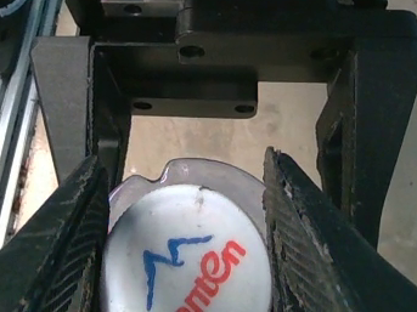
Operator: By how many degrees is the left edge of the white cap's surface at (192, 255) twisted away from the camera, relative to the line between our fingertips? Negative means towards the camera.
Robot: 3
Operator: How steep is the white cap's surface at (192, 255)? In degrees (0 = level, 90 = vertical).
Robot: 8 deg
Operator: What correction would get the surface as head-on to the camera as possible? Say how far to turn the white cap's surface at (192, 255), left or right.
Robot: Turn it right by 3 deg
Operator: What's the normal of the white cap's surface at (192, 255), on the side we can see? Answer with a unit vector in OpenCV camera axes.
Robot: (-0.03, -0.21, -0.98)
